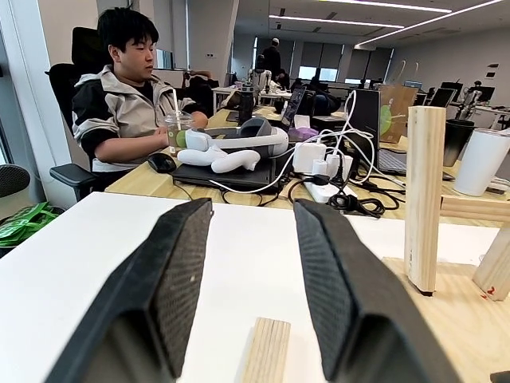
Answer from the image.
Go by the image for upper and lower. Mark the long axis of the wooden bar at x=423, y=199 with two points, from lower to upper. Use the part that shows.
x=419, y=293 and x=426, y=104

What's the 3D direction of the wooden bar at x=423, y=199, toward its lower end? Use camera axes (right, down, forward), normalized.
[0.11, 0.97, 0.20]

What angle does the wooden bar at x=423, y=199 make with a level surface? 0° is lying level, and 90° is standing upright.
73 degrees

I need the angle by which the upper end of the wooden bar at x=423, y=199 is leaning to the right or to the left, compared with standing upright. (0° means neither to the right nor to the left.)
To the left by 17 degrees

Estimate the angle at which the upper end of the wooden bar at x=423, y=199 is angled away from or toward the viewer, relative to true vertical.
Away from the viewer by 3 degrees

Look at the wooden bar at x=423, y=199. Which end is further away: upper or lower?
The lower end

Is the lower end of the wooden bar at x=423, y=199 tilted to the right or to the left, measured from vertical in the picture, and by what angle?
To the left by 2 degrees

